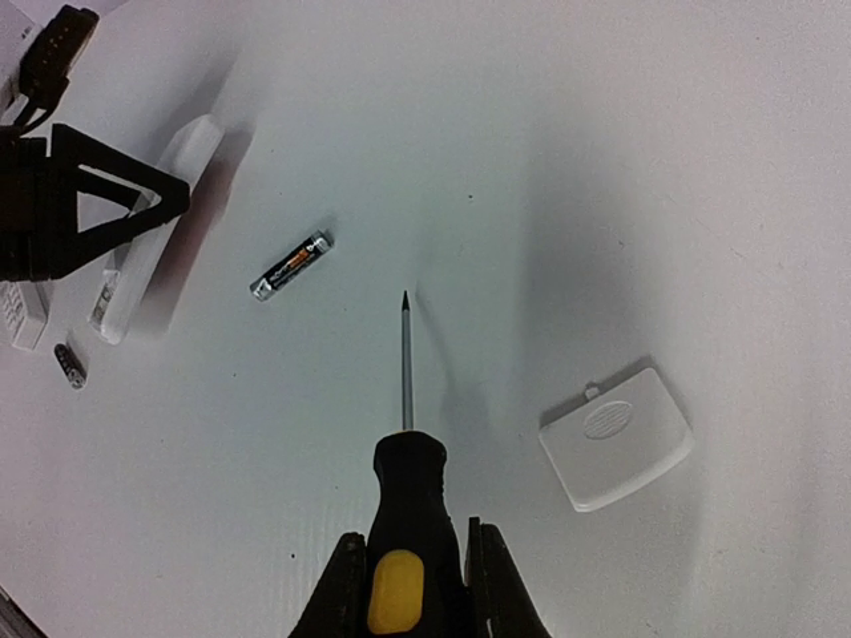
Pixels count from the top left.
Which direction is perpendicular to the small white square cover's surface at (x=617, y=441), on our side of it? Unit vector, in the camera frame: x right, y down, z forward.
(-0.30, -0.30, -0.90)
